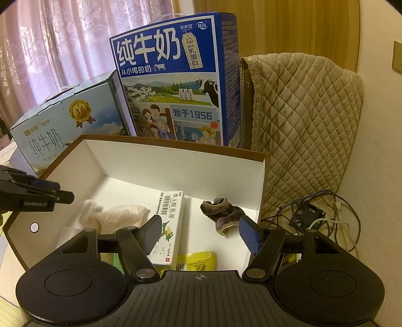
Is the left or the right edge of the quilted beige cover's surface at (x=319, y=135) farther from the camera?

right

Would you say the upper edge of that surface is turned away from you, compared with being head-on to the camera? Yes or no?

no

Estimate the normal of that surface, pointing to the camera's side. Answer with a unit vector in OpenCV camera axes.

[0.13, 0.54, -0.83]

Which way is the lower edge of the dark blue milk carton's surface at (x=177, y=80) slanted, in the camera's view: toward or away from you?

away

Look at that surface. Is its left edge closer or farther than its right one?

farther

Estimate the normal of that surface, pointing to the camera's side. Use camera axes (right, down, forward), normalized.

[-0.42, 0.63, -0.66]

